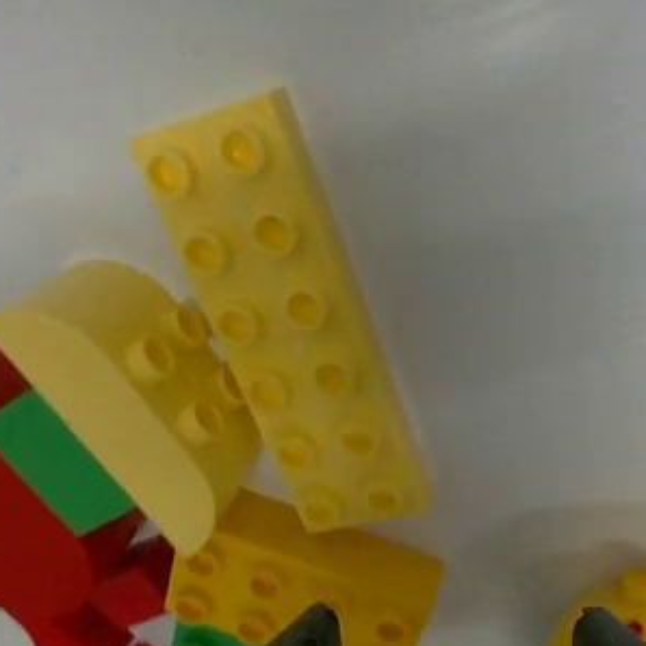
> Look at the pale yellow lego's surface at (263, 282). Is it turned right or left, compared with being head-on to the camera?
left
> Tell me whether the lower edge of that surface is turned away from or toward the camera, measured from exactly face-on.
away from the camera
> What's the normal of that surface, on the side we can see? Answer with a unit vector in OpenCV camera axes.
(-0.24, 0.35, -0.90)
